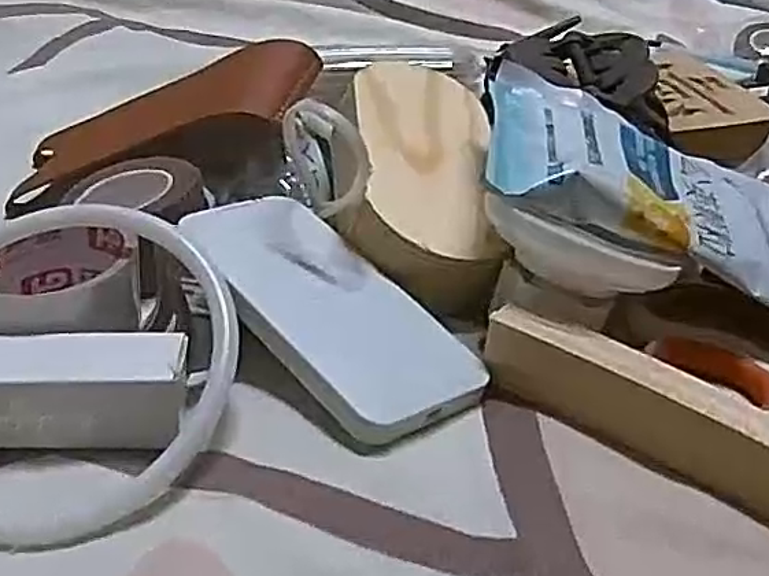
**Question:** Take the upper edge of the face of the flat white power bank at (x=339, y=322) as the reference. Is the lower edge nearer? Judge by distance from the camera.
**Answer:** Yes.

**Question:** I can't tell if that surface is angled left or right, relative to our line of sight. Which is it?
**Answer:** Right.

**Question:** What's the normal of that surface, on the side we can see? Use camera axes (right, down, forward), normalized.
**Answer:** x=0.27, y=-0.78, z=-0.56

